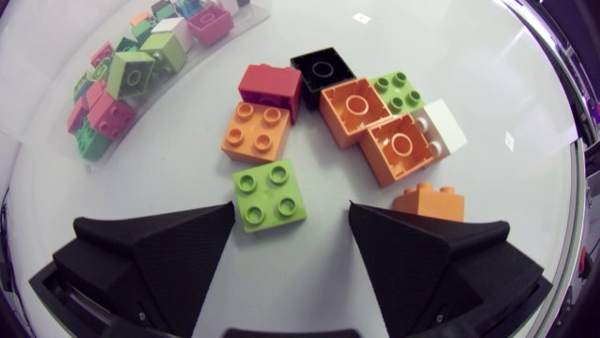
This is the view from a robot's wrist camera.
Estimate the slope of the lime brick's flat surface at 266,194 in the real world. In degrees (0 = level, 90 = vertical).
6°
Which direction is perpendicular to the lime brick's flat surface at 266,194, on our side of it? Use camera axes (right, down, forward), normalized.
x=0.07, y=-0.21, z=-0.97
